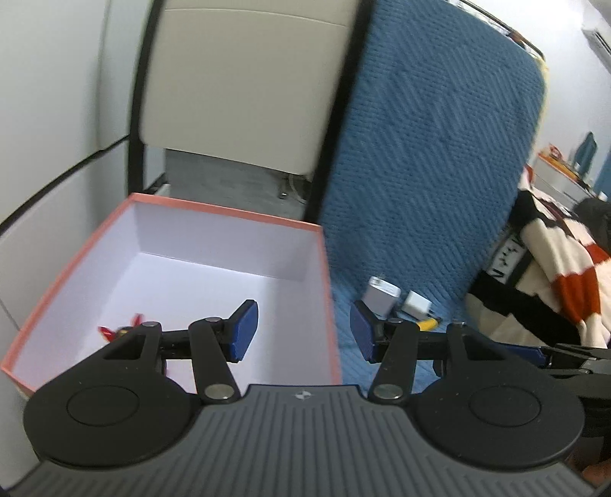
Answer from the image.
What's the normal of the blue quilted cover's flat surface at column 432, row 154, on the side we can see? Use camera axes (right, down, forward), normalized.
[0.04, 0.50, -0.86]
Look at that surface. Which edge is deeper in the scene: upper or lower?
The lower edge
